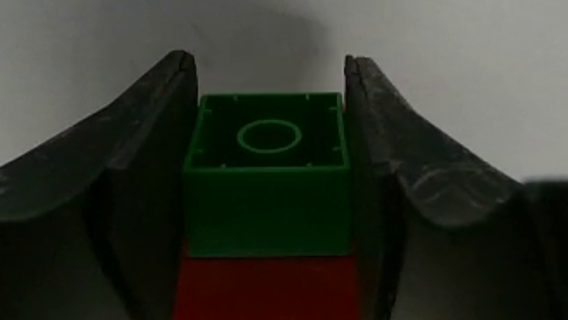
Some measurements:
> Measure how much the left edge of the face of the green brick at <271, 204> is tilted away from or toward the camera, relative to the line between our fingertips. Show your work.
Normal (right, down, forward): x=-0.02, y=0.46, z=-0.89
Line between the fingertips: x=1.00, y=0.01, z=-0.03
Result: Toward by 1 degree
